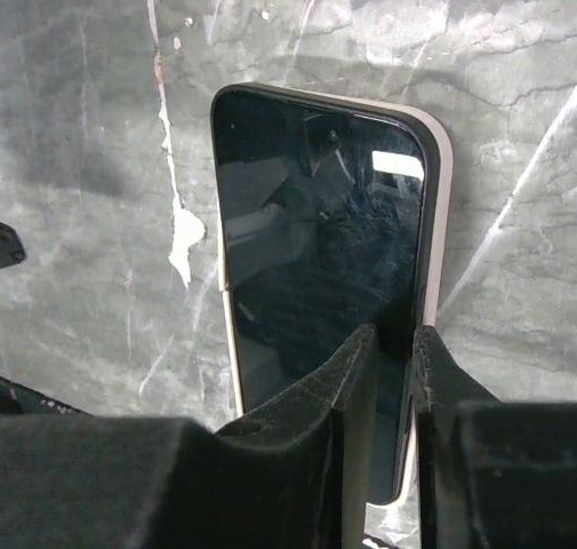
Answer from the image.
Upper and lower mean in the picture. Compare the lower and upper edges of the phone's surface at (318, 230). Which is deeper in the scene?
lower
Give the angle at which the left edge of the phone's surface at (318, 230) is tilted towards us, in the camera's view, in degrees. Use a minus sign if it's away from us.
-36
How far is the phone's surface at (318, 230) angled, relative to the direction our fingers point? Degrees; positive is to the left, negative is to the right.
25
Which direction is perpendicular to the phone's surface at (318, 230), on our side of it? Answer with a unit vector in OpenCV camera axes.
(-0.60, 0.40, -0.69)
